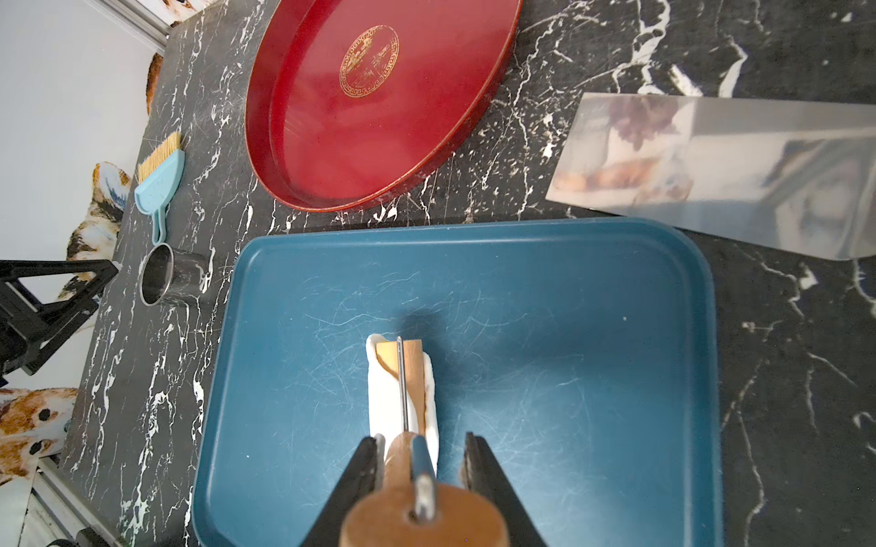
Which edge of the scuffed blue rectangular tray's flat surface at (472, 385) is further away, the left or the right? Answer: left
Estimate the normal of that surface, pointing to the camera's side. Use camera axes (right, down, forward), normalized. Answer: (-0.40, -0.19, -0.89)
